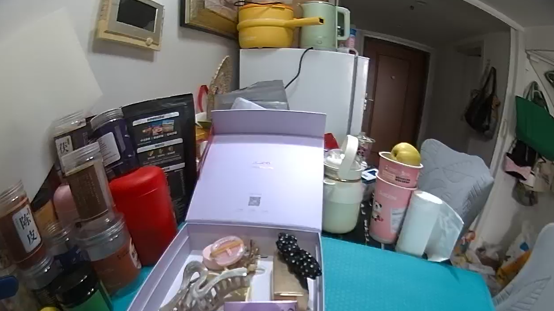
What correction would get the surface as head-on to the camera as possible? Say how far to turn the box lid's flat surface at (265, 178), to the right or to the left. Turn it to the right by 4 deg.
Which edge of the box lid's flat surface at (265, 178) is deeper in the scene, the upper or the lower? The upper edge.
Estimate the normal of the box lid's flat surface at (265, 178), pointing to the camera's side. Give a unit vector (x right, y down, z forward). x=-0.02, y=-0.71, z=-0.71
